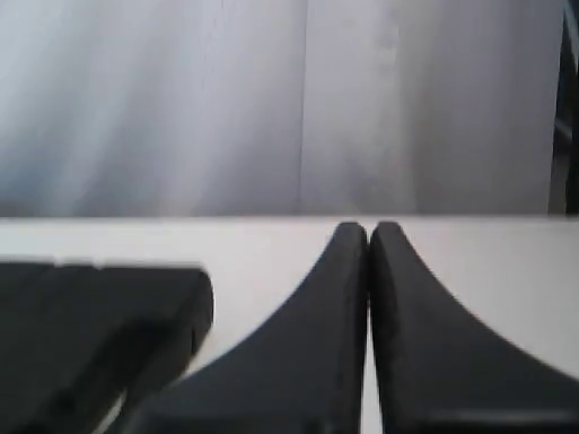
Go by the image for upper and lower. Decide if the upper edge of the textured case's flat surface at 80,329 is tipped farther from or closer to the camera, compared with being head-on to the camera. farther
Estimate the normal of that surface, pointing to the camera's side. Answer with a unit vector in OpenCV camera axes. x=-0.05, y=-0.90, z=-0.44
